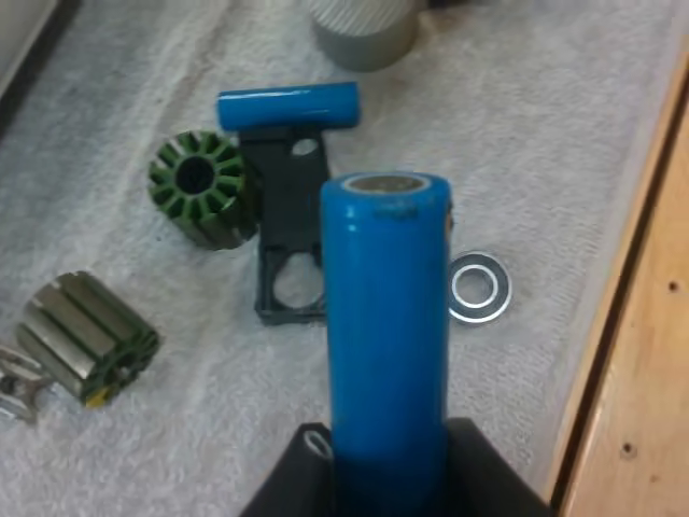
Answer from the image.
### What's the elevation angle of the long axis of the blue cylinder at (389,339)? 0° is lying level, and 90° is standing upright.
34°

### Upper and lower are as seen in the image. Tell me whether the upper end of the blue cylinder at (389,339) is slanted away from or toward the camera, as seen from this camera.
toward the camera

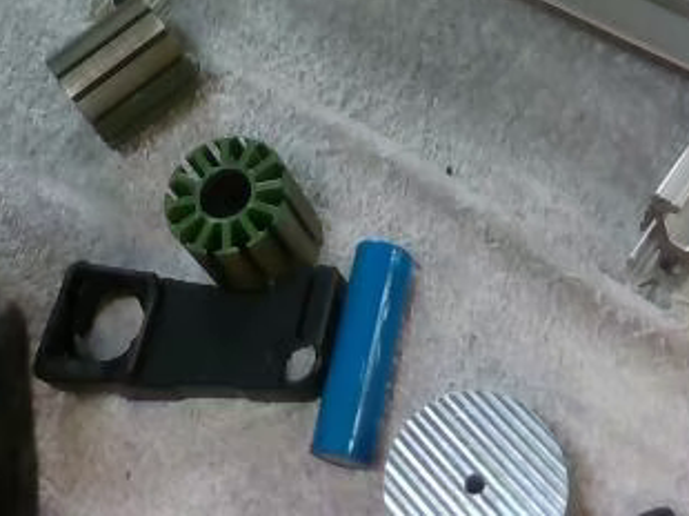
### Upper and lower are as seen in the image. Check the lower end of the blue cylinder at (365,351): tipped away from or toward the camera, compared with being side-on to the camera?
toward the camera

